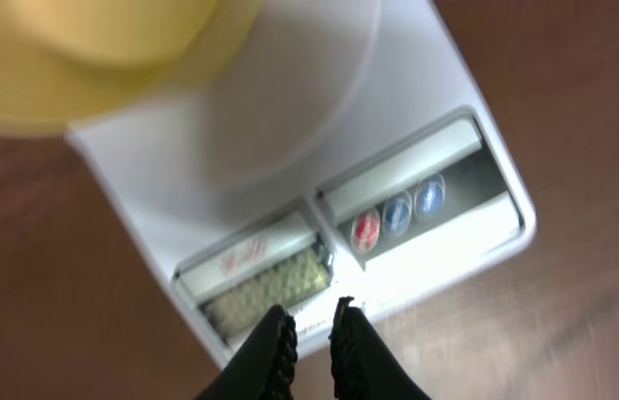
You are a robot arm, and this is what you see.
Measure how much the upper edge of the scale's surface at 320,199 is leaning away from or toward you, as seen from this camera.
12° toward
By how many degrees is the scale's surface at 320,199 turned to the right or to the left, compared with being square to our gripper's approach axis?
3° left
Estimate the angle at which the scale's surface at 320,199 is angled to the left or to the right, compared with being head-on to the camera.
3° left
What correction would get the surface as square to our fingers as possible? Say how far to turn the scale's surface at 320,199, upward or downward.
turn it 14° down
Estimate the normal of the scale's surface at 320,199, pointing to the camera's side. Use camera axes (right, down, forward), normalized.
x=-0.07, y=0.21, z=-0.98
